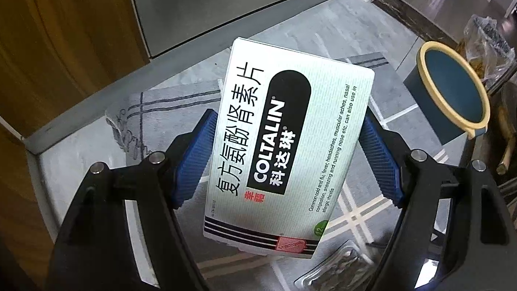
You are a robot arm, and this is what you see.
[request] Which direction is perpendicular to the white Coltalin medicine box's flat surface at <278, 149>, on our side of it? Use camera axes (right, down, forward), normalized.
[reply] x=-0.12, y=0.33, z=-0.94
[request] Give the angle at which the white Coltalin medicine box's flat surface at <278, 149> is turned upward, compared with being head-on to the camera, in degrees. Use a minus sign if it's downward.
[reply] -20
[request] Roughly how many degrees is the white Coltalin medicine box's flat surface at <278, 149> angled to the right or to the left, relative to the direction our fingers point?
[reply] Left by 1 degree
